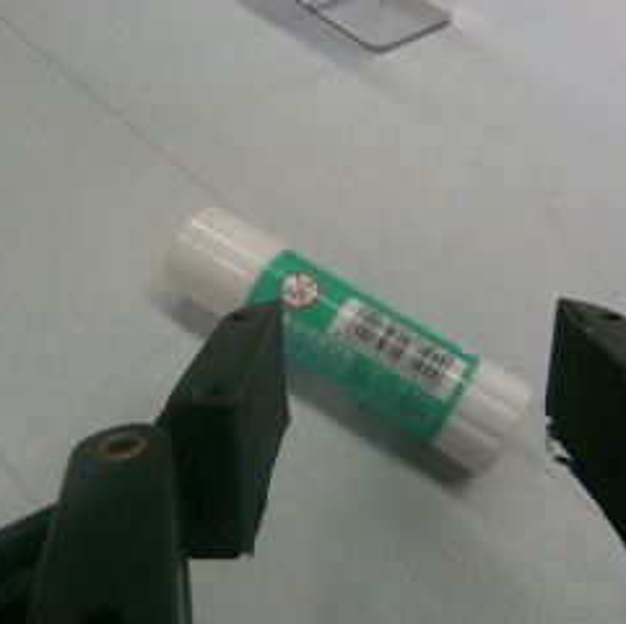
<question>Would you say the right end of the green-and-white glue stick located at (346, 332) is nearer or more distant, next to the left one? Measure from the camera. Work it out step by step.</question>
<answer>Ends: right (510, 438); left (182, 226)
Axis, left to right (right, down, forward): [0.81, 0.52, -0.28]
Result: nearer</answer>
